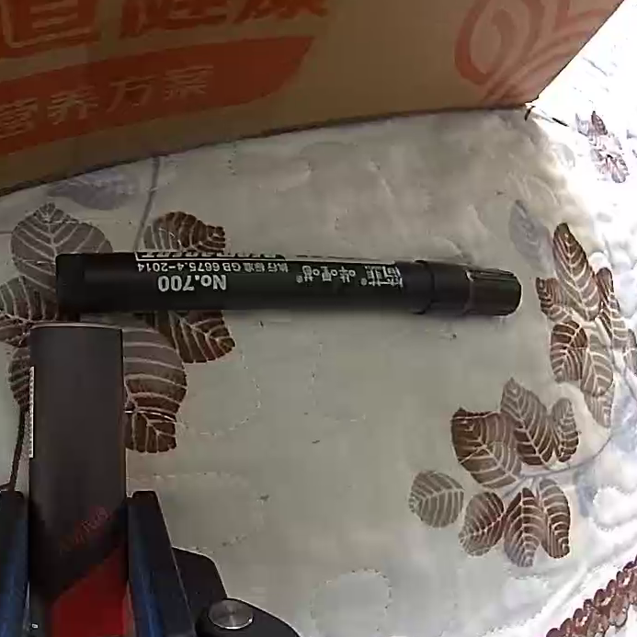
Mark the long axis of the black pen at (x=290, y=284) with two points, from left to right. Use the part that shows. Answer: (x=56, y=284) and (x=520, y=294)
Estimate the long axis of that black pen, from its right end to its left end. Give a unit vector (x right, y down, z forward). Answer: (-0.88, 0.01, -0.47)
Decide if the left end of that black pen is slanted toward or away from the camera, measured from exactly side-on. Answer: Toward
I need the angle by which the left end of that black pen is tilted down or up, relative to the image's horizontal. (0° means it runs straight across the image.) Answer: 1 deg up
